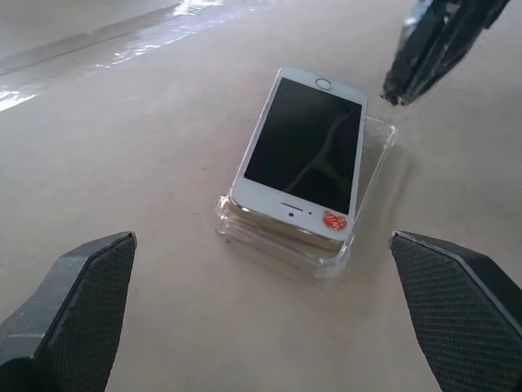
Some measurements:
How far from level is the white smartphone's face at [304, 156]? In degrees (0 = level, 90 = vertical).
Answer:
9°
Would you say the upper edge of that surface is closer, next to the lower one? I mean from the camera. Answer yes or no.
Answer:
no
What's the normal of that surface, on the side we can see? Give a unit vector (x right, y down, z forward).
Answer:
[0.17, -0.60, -0.78]
